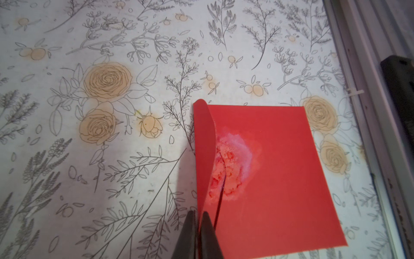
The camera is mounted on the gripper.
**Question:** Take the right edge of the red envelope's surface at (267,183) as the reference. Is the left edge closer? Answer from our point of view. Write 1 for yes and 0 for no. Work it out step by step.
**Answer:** Normal (right, down, forward): x=0.21, y=-0.34, z=-0.92
Result: 1

